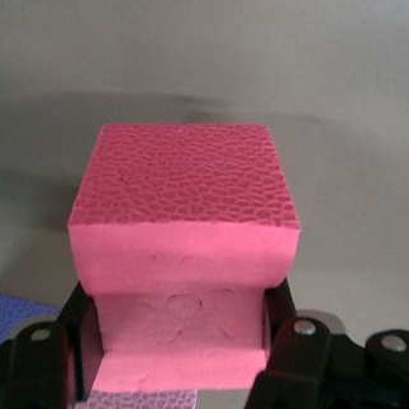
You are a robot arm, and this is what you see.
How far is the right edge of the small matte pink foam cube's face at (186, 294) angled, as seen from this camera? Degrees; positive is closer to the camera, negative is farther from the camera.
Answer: 0
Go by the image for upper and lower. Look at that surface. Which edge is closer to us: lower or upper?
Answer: The upper edge.
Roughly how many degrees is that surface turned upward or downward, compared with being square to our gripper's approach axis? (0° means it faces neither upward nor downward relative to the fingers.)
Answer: 15° downward.
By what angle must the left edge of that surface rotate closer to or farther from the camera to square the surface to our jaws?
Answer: Turn it 2° farther from the camera.
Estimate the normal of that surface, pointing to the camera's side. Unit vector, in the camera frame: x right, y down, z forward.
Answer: [0.02, 0.54, -0.84]
